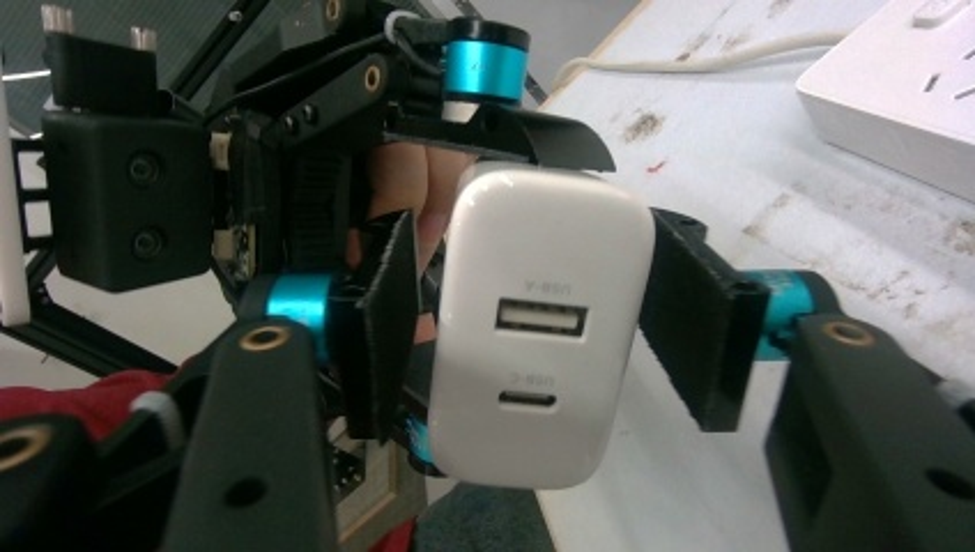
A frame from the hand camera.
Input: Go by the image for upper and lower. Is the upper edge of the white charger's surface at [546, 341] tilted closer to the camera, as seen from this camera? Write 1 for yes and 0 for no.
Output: 1
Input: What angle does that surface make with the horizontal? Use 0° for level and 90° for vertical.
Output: 75 deg
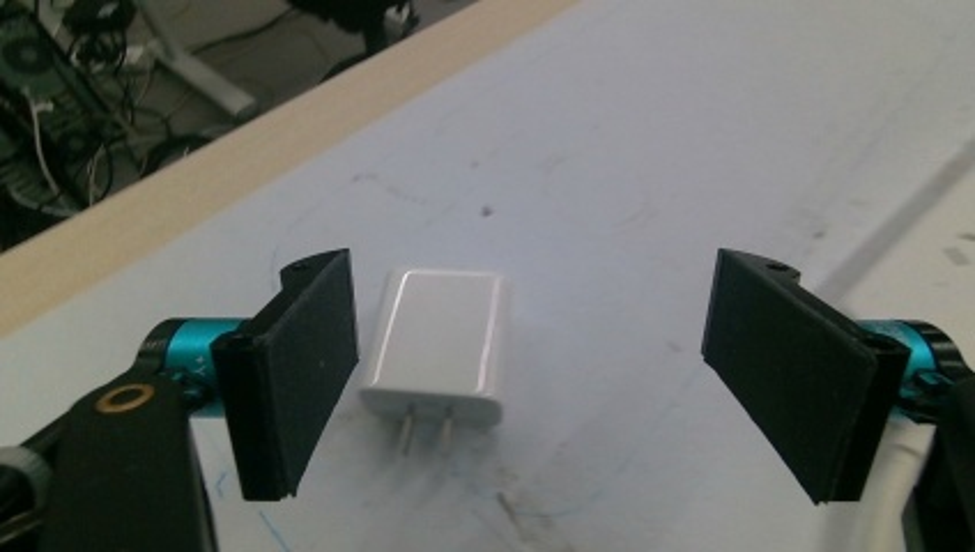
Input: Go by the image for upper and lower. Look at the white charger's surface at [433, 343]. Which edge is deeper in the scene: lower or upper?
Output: the upper edge
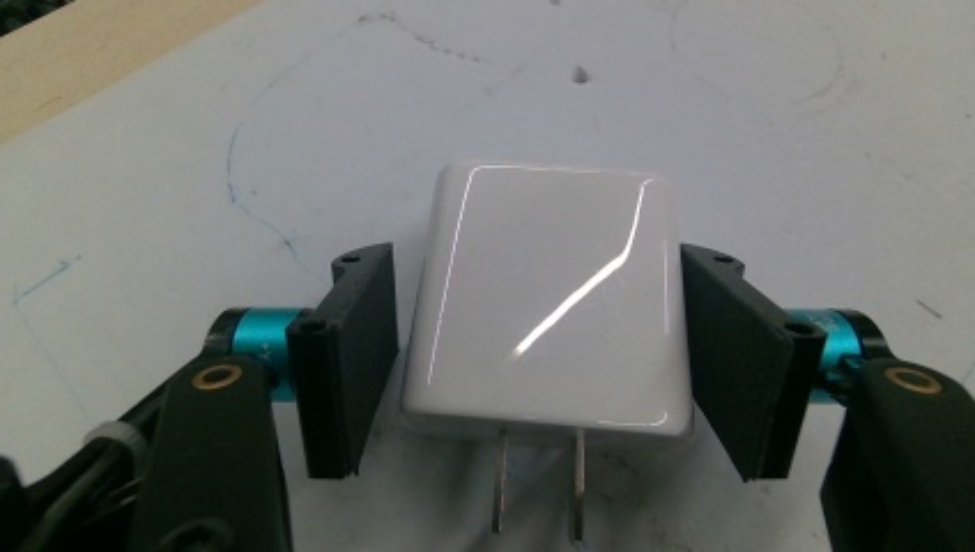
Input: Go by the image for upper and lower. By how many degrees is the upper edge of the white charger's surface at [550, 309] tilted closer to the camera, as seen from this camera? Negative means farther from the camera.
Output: -20
